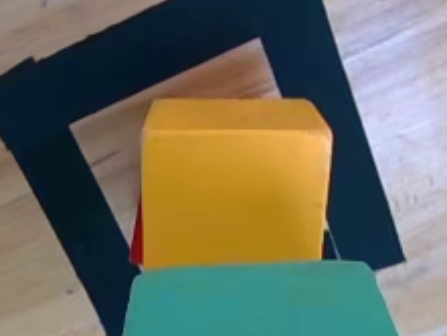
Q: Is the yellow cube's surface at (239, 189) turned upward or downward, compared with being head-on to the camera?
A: down
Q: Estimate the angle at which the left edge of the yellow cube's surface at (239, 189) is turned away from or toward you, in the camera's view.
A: toward by 2 deg
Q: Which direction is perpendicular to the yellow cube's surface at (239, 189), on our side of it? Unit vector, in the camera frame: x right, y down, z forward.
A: [0.01, 0.23, -0.97]
